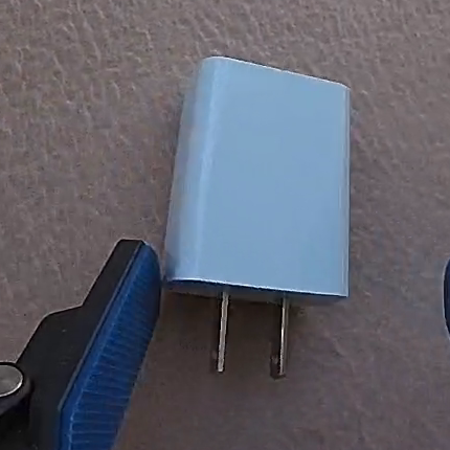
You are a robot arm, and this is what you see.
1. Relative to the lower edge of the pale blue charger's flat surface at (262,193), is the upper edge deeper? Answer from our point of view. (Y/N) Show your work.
Normal (right, down, forward): (0.27, -0.24, -0.93)
Result: Y
